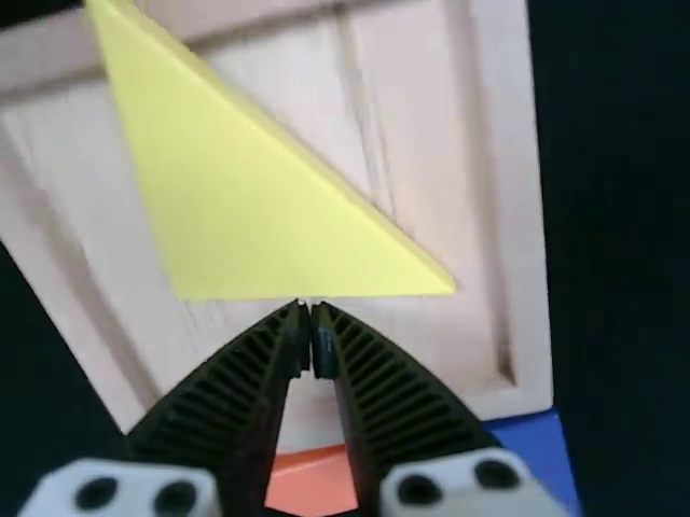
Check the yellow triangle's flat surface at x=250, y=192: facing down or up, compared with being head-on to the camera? Down.
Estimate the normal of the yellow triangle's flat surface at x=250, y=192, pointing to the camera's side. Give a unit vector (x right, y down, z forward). [0.03, 0.49, -0.87]
